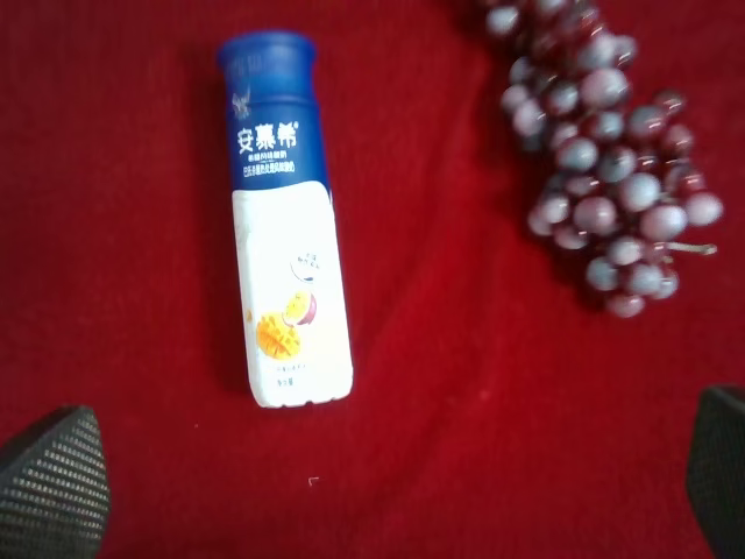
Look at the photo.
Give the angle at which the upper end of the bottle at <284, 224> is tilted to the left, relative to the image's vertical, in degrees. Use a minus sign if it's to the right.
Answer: 6
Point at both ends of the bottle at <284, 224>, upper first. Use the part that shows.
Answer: <262, 32> and <303, 404>
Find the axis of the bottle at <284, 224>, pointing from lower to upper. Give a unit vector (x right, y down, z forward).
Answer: (-0.11, -0.99, 0.03)
